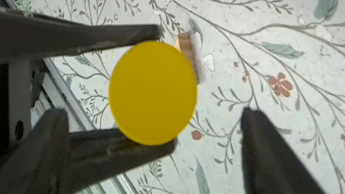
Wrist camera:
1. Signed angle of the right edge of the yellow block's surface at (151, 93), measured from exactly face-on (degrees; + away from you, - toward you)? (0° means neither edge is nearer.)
3
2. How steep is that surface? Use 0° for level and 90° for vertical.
51 degrees
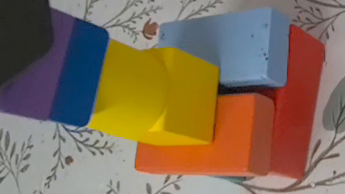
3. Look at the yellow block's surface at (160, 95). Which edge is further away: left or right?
right
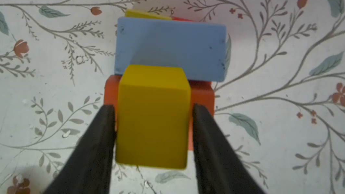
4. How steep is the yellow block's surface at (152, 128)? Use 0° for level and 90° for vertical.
1 degree
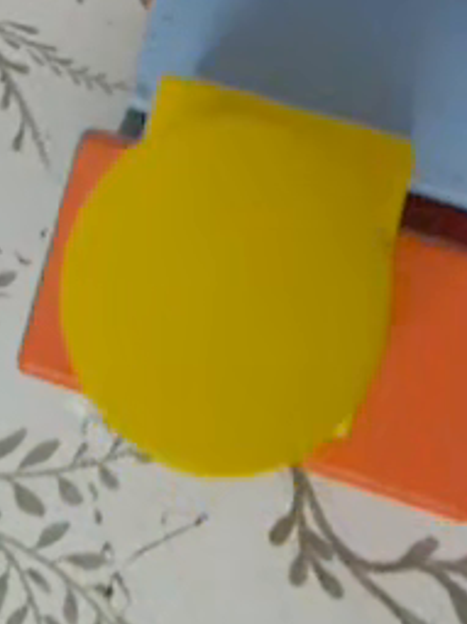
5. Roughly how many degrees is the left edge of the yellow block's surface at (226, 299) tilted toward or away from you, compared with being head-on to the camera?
away by 8 degrees
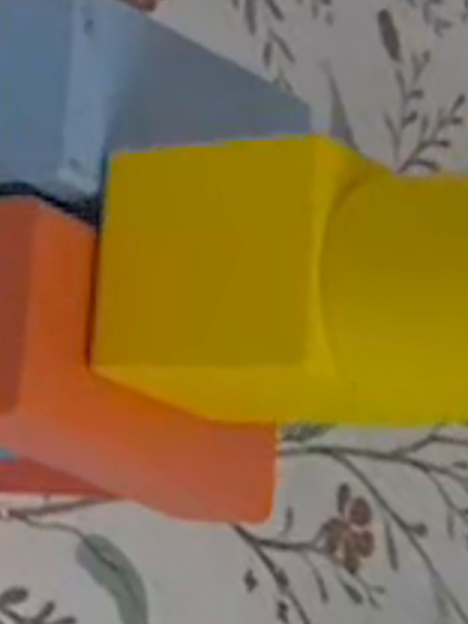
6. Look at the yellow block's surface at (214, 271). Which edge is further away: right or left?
left
